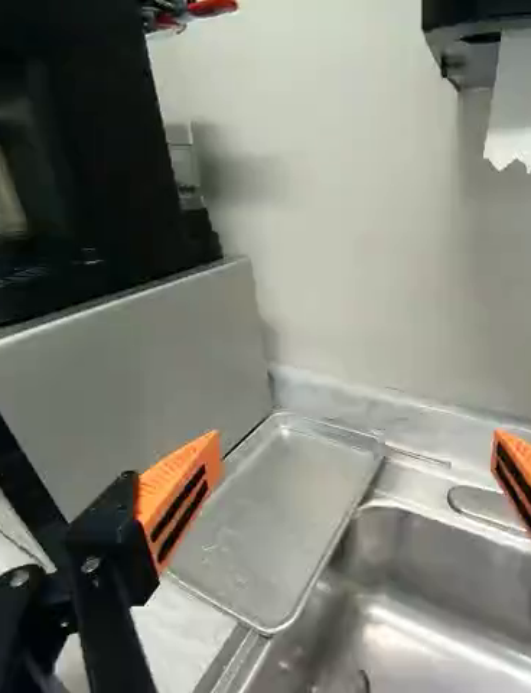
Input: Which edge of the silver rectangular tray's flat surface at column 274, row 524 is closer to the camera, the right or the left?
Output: The right edge.
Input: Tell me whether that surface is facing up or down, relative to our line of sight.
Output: Up.
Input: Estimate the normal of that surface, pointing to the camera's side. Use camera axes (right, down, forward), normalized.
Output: [-0.13, -0.91, -0.39]
